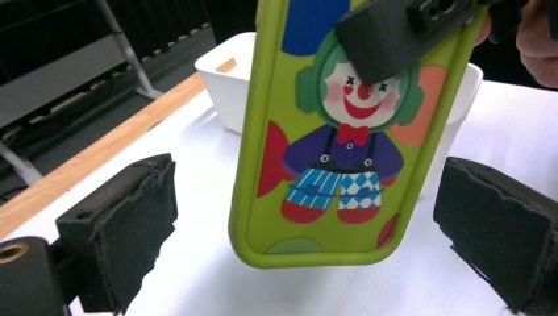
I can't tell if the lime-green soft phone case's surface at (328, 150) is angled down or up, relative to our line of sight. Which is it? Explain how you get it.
Normal (right, down, forward): x=0.24, y=0.35, z=-0.91
Result: down
